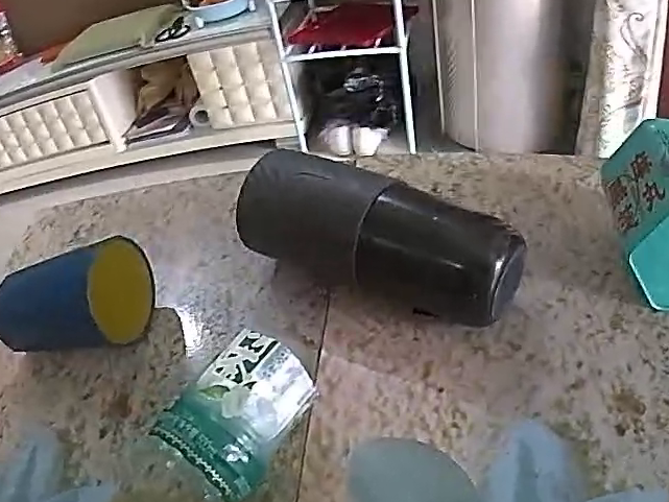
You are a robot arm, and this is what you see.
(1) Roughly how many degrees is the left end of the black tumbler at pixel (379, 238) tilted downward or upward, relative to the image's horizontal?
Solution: 20 degrees upward
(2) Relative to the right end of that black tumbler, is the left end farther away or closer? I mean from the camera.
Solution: Farther away
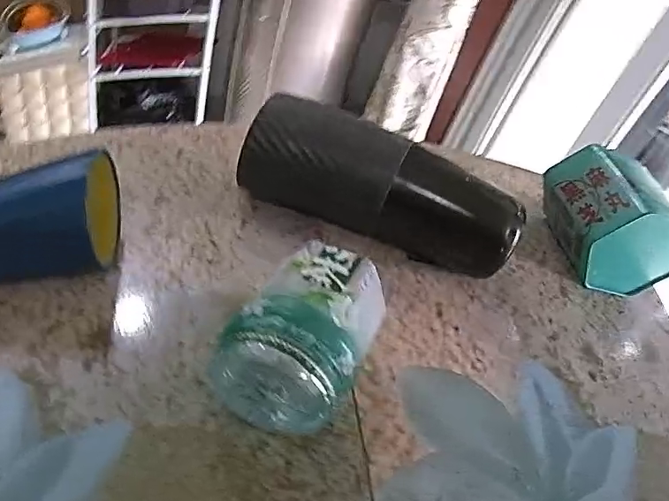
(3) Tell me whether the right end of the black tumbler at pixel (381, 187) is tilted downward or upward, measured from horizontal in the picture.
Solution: Downward
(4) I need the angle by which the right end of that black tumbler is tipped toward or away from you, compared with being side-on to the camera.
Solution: 1 degree away from me
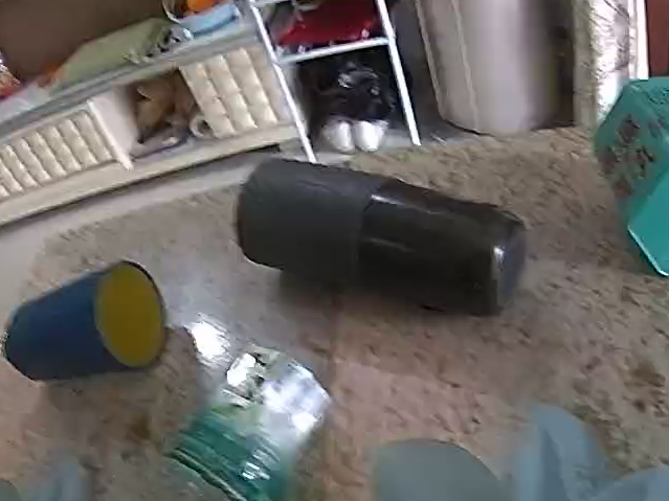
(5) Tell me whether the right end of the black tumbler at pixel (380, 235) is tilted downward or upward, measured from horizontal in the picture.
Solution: Downward
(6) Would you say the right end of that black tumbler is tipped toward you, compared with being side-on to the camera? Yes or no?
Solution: Yes
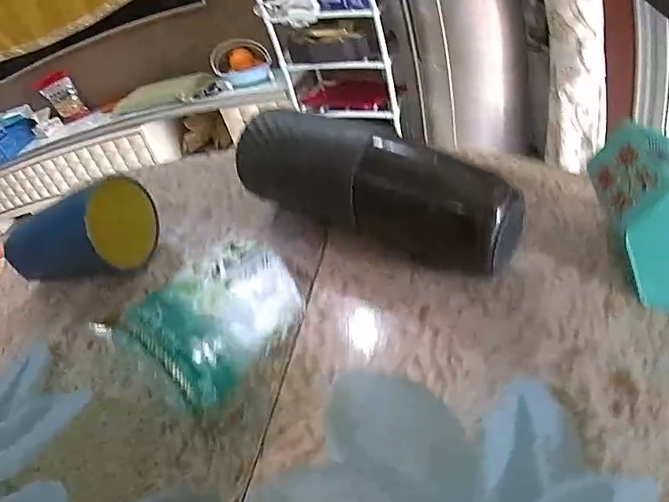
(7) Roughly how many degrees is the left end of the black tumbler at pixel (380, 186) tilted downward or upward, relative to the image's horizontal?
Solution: 20 degrees upward
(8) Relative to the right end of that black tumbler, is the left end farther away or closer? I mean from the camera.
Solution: Farther away
